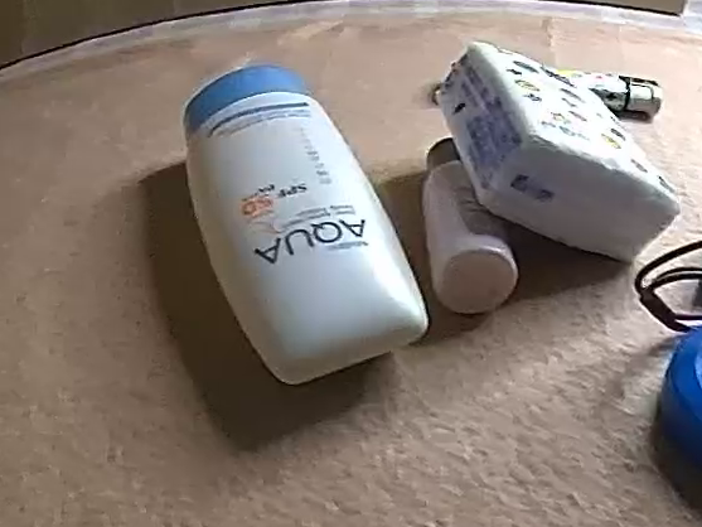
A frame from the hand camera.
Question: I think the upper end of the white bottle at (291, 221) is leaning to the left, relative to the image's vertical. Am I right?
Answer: yes

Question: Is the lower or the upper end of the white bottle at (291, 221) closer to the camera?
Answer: lower

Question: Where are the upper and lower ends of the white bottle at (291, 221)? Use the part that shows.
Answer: (231, 69) and (360, 372)

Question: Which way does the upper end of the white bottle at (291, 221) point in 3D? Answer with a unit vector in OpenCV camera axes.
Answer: (-0.33, -0.62, 0.71)

